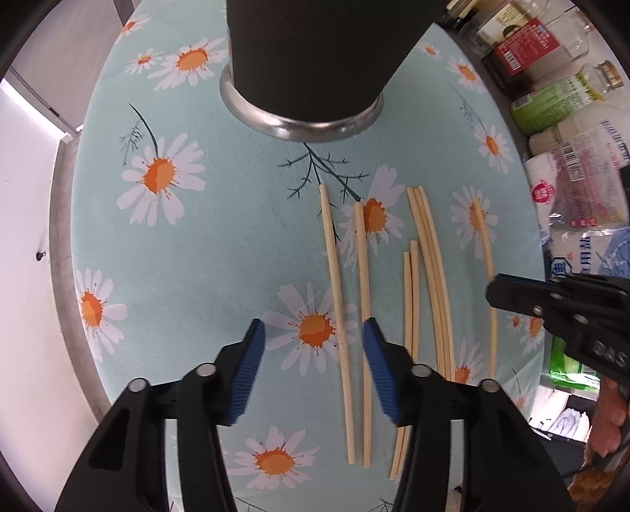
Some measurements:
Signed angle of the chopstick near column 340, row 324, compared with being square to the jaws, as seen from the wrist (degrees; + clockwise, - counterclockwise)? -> -7
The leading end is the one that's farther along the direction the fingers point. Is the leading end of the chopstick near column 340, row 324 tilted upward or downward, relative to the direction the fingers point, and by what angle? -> upward by 74°
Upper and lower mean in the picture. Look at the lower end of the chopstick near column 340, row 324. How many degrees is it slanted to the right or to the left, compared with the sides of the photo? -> to the right by 6°
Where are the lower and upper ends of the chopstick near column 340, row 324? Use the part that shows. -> column 352, row 464 and column 323, row 183
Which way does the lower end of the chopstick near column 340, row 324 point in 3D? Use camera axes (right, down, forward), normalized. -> x=0.12, y=0.99, z=-0.04
